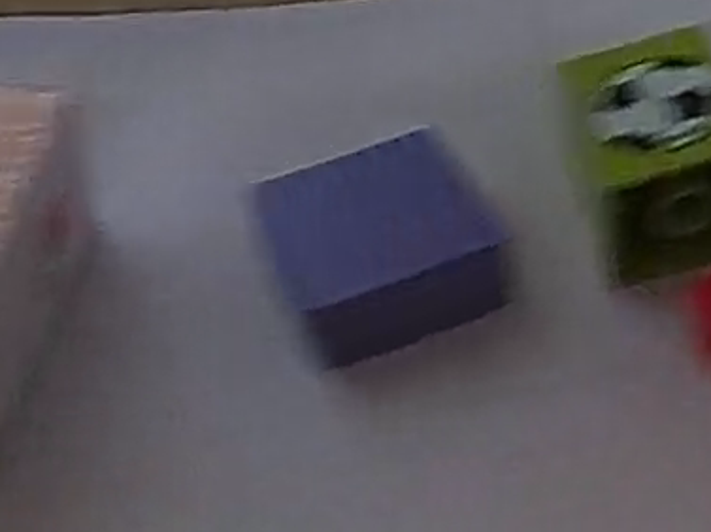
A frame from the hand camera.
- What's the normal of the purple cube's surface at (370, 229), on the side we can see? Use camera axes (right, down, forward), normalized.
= x=-0.13, y=-0.64, z=-0.76
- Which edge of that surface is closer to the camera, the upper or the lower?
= lower
